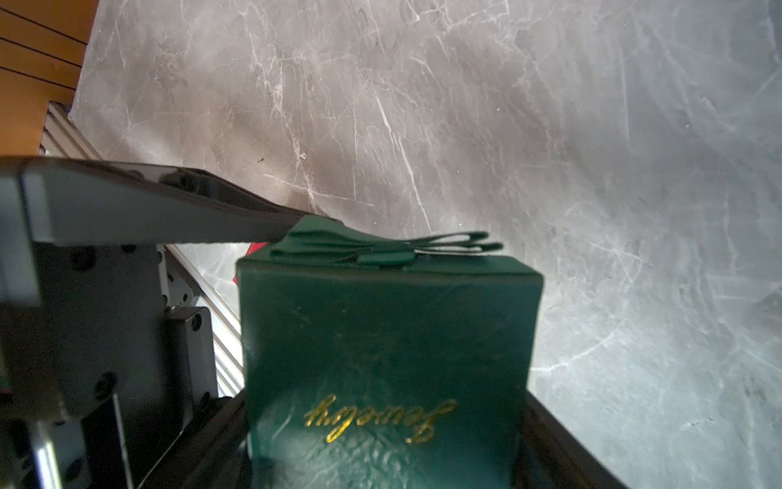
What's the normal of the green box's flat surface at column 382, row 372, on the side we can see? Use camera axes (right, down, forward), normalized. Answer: x=0.00, y=0.17, z=-0.99
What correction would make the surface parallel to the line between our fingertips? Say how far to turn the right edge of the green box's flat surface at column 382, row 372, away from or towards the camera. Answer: turn it away from the camera by 1°
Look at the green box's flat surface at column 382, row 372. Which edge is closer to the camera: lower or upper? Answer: the upper edge
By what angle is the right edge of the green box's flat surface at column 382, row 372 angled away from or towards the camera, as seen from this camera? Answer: towards the camera by 2°
